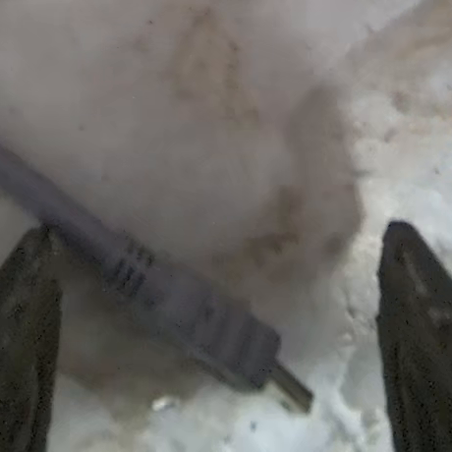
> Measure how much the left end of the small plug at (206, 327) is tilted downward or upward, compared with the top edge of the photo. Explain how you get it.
Ends: left (110, 258); right (312, 402)
Result: Upward by 35°.
